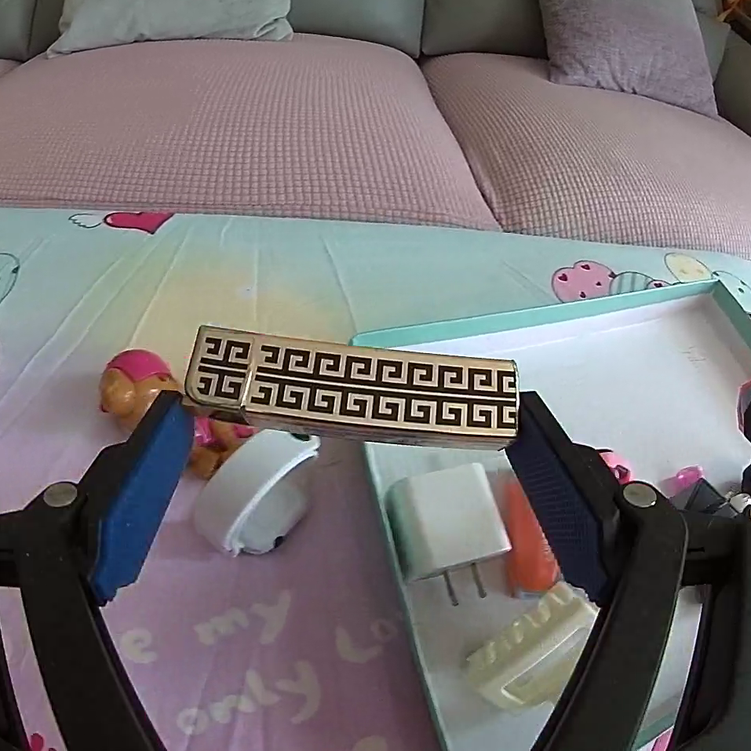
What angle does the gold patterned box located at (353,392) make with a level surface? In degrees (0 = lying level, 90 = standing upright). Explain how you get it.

Ends: right (519,408); left (188,367)
Axis, left to right (right, down, forward): [0.99, 0.12, 0.04]
Up: [0.12, -0.57, -0.82]
Result: 1 degree

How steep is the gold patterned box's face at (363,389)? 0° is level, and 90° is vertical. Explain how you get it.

Normal (right, down, forward): [0.09, -0.38, -0.92]
Up: [0.12, -0.57, -0.82]
Result: 13 degrees

